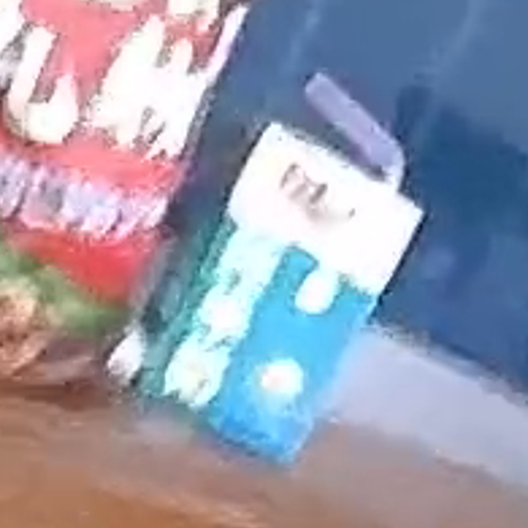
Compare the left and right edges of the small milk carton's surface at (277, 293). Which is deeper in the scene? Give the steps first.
Normal (right, down, forward): x=0.21, y=0.24, z=-0.95
Result: Right
